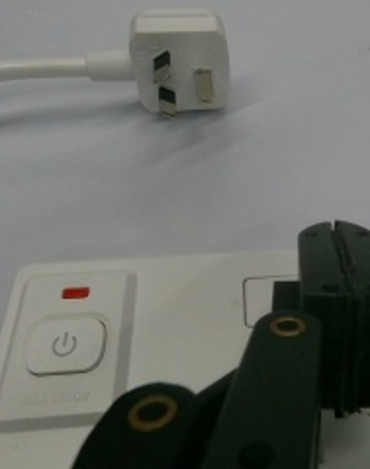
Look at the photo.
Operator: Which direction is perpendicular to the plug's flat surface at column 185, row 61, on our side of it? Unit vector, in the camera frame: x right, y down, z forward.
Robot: x=0.05, y=0.71, z=-0.71
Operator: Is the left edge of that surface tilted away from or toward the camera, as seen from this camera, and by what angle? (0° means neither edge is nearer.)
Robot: 2° toward the camera
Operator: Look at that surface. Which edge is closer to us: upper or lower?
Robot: The upper edge
